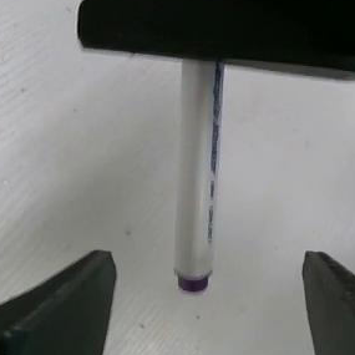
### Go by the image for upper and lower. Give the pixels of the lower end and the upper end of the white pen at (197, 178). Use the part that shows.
(192, 293) and (204, 61)

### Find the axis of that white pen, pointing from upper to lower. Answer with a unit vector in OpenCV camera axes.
x=-0.04, y=0.98, z=0.20

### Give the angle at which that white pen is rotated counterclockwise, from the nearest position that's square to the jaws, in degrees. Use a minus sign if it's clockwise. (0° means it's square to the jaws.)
-5

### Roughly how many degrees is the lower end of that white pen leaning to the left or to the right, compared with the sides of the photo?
Left by 3°

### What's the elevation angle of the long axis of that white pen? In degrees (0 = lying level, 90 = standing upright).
27°

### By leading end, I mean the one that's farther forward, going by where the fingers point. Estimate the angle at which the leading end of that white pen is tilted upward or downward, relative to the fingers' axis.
Up by 53°

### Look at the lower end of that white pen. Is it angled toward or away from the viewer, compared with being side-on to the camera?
Away

